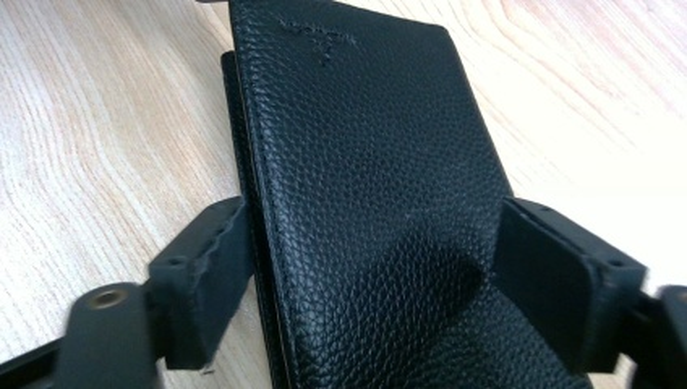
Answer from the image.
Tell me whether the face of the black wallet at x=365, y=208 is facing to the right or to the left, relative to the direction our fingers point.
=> Right.
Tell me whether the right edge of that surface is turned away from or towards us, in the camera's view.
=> Away.
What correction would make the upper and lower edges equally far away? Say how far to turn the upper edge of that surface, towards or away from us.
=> Turn it 19° towards us.
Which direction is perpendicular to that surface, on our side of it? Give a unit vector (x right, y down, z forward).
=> x=0.28, y=-0.35, z=-0.90
